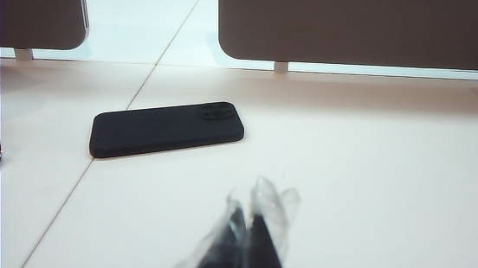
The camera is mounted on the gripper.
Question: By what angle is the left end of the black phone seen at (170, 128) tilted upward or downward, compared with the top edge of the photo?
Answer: Down by 7 deg

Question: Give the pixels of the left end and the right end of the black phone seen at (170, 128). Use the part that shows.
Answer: (88, 139) and (242, 119)

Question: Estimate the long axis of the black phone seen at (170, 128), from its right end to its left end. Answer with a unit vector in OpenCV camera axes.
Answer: [-0.97, 0.12, -0.20]

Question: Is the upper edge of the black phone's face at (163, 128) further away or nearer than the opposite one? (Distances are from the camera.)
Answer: Further away

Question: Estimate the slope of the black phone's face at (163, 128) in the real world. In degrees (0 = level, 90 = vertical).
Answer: 1 deg

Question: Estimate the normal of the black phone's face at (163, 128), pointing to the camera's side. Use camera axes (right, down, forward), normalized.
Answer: [0.01, -0.83, -0.56]

